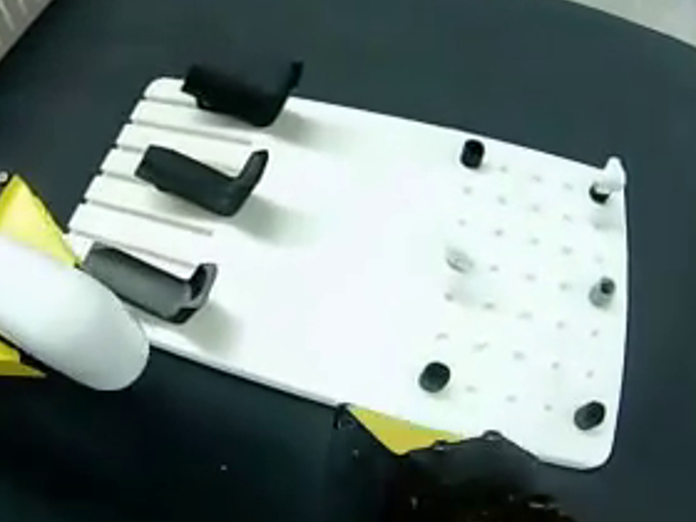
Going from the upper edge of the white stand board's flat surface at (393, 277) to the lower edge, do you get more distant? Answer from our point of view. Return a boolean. False
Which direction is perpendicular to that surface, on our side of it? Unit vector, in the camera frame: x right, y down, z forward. (0.05, -0.44, -0.89)
